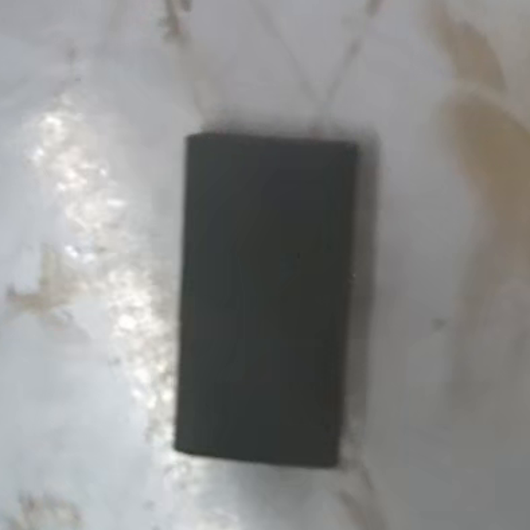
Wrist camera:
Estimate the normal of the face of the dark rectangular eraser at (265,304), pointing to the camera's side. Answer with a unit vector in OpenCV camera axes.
[-0.11, 0.18, -0.98]
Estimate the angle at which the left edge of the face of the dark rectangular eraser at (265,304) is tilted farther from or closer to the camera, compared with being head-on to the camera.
6° farther from the camera
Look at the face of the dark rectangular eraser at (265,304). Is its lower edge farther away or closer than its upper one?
farther away
